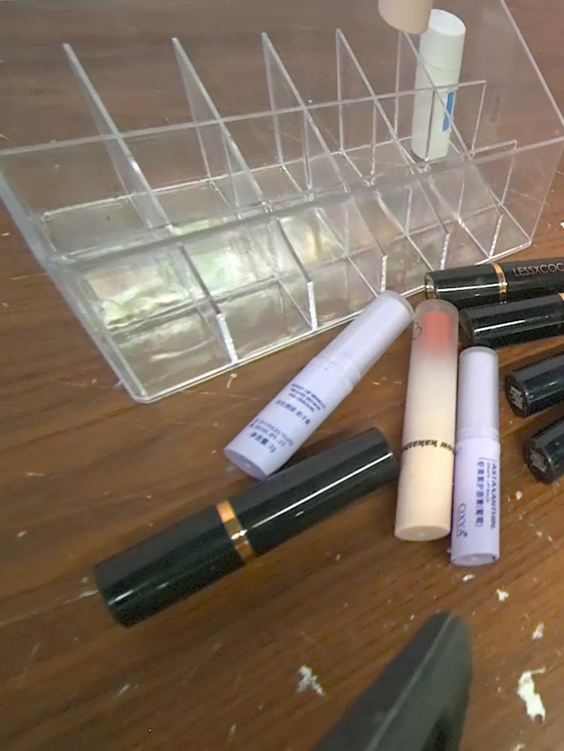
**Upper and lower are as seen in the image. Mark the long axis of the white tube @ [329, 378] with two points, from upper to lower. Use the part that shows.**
[404, 298] and [242, 471]

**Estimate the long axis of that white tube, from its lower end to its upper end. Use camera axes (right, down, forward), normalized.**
[0.63, -0.67, 0.39]

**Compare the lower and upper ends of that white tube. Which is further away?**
upper

